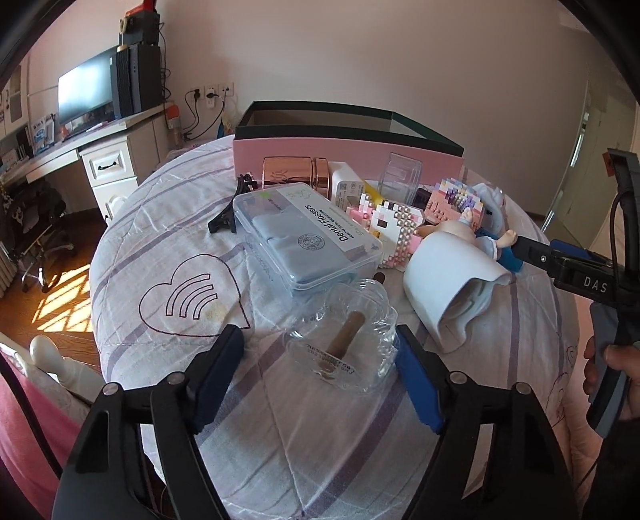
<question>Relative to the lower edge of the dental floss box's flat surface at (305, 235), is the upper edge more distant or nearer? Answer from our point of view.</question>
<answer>more distant</answer>
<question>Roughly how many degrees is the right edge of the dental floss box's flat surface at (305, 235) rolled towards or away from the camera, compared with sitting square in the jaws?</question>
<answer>4° away from the camera</answer>
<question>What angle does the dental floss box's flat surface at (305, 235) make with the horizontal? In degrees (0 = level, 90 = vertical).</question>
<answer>3°</answer>
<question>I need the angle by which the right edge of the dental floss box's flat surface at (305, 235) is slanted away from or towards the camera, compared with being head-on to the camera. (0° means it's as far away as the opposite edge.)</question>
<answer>6° away from the camera</answer>
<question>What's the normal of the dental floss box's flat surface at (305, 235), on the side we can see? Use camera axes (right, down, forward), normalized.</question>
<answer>x=0.10, y=-0.70, z=-0.71</answer>
